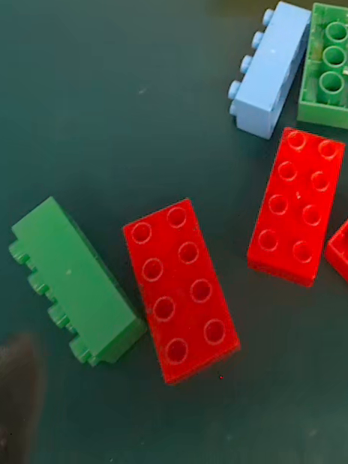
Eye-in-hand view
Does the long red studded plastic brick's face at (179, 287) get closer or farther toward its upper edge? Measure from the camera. Farther.
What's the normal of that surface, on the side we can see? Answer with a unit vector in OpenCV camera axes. x=-0.15, y=-0.26, z=-0.96
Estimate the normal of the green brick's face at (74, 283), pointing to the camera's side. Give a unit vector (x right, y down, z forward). x=-0.15, y=-0.25, z=-0.96
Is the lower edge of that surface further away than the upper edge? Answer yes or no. No.
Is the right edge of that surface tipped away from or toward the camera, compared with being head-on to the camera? Toward the camera.
